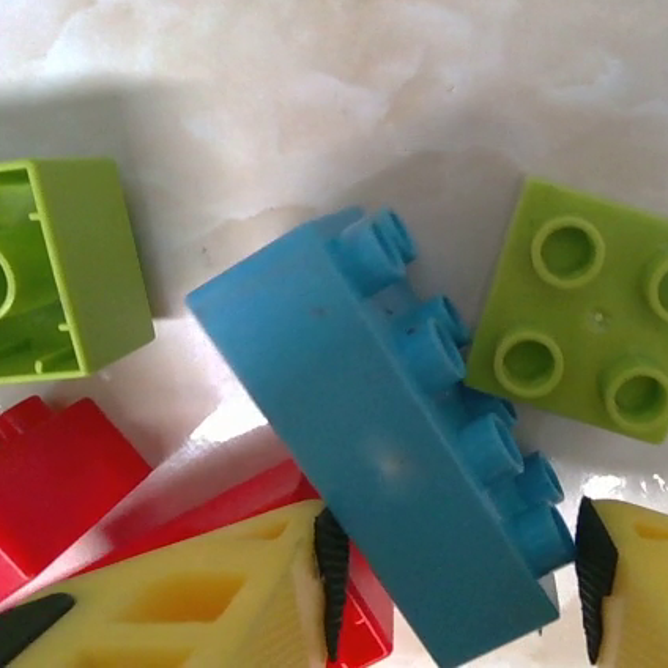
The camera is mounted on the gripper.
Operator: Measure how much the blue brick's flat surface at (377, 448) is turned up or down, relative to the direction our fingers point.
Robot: 13 degrees up
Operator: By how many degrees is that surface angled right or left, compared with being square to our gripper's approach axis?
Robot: 2 degrees left
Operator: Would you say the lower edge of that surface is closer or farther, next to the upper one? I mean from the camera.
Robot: farther
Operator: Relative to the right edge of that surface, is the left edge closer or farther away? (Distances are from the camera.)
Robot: farther away
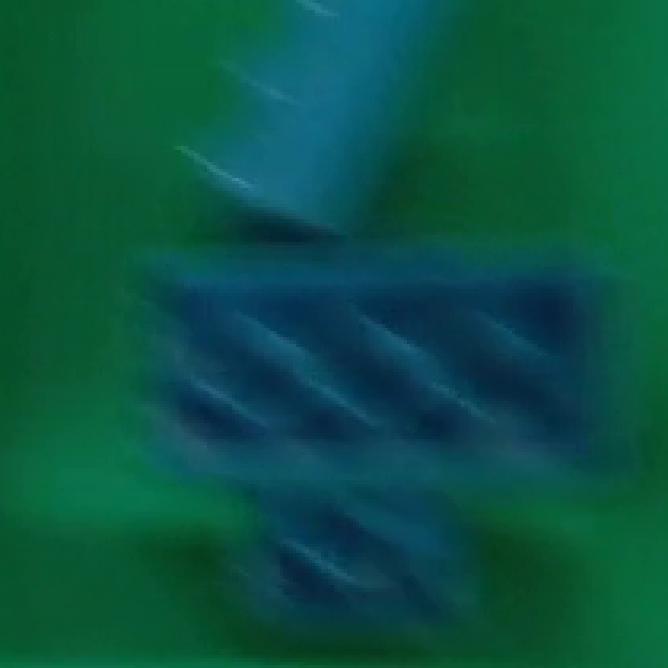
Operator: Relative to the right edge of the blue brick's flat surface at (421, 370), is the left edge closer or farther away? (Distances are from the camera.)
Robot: closer
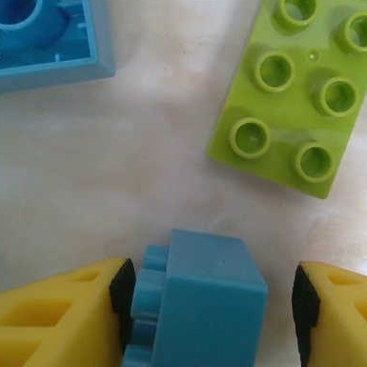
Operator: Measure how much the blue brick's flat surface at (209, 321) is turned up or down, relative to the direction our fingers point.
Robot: 24 degrees up
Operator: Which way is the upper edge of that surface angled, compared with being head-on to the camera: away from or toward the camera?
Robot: toward the camera
